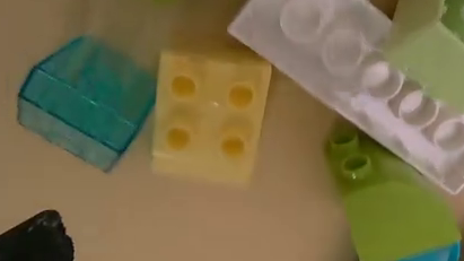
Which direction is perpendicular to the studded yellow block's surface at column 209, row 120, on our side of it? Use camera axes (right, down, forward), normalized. [-0.05, 0.40, -0.91]
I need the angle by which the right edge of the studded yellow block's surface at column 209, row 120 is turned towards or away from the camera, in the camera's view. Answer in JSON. {"direction": "towards", "degrees": 6}
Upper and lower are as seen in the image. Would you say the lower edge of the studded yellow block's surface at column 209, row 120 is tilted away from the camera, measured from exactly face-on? yes
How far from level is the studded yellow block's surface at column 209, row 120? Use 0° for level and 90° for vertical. 2°
